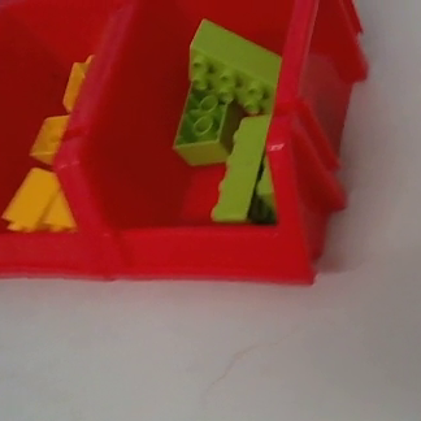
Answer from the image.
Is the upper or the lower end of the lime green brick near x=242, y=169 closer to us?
lower

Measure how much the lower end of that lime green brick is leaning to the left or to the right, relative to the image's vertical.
left by 15°

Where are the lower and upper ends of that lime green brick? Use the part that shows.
x=228, y=225 and x=258, y=111

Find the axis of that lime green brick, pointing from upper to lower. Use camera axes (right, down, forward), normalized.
(-0.25, 0.87, -0.42)

